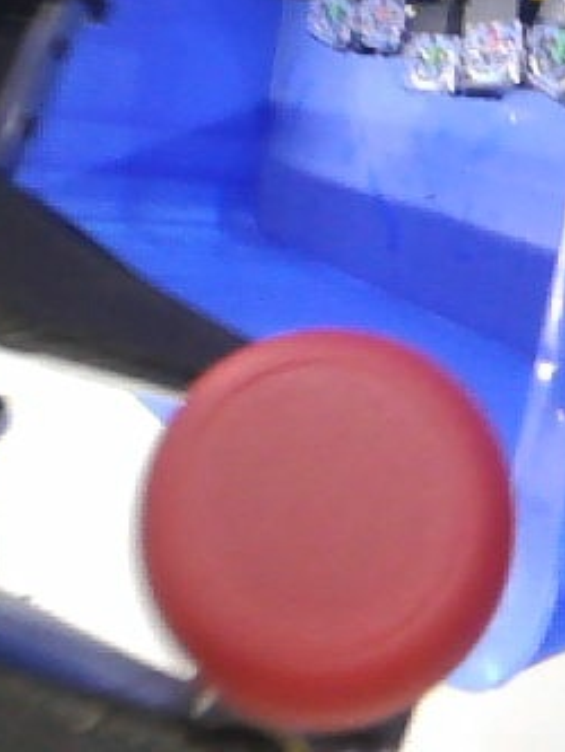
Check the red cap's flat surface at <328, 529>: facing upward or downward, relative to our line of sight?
upward
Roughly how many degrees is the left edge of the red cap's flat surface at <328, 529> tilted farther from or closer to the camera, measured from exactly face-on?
1° farther from the camera
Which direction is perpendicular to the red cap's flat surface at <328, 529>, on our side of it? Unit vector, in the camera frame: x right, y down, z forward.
x=-0.06, y=-0.32, z=-0.95
